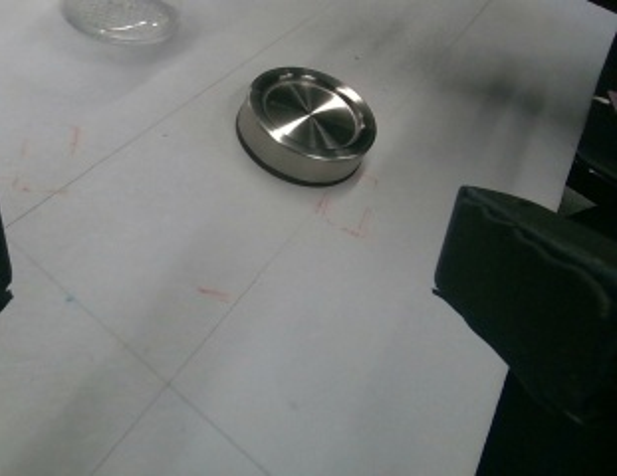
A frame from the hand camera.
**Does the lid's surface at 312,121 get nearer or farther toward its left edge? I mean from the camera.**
nearer

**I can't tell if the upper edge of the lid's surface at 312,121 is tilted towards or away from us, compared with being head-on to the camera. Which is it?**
away from us

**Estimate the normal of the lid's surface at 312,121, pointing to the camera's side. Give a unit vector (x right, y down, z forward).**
x=0.39, y=-0.52, z=-0.76

